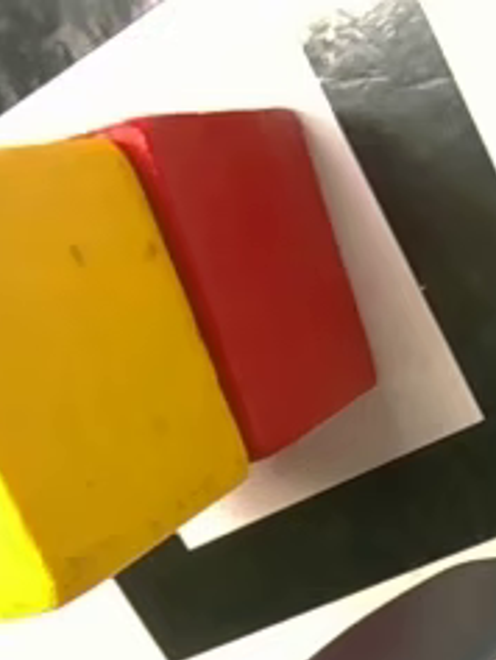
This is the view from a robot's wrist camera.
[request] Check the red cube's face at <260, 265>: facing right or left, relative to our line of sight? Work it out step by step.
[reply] Normal (right, down, forward): [0.83, -0.23, -0.50]
Result: Right.
